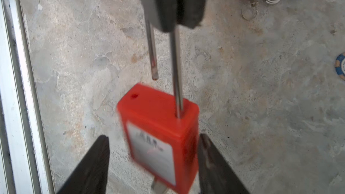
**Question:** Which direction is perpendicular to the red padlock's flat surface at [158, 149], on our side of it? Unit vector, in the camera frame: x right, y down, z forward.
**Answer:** x=-0.41, y=0.60, z=-0.69

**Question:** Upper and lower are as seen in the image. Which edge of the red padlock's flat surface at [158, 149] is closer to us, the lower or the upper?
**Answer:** upper

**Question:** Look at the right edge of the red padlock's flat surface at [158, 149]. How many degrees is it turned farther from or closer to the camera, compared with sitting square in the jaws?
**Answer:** 31 degrees closer

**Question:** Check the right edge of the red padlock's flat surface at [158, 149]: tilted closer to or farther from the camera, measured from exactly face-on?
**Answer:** closer

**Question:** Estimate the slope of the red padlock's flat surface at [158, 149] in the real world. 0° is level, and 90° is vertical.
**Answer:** 47 degrees

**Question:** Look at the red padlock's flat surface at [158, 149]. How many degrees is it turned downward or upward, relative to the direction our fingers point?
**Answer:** 0 degrees

